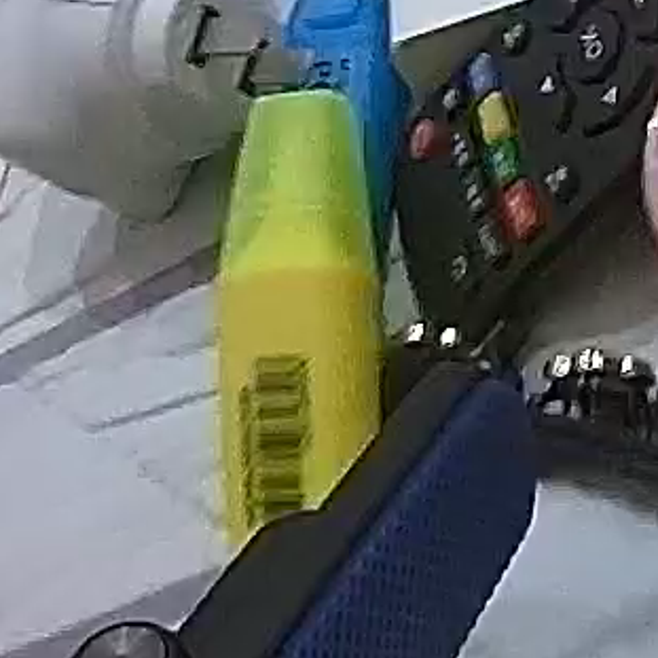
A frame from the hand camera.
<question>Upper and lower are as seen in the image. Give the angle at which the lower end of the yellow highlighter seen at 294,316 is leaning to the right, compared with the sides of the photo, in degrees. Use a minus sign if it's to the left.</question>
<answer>-2</answer>
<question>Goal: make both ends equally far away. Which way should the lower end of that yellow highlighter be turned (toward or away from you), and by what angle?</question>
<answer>Turn it 18° away from me.</answer>
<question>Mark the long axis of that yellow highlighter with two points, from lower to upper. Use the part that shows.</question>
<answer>294,545 and 310,87</answer>
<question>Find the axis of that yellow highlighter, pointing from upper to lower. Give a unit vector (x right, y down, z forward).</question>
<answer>(-0.05, 0.96, -0.29)</answer>
